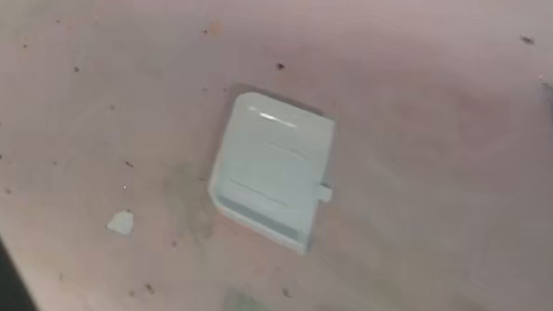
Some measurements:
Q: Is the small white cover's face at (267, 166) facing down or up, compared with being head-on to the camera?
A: up
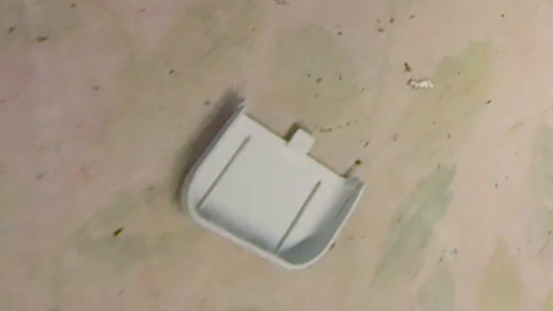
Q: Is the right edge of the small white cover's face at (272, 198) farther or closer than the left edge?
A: farther
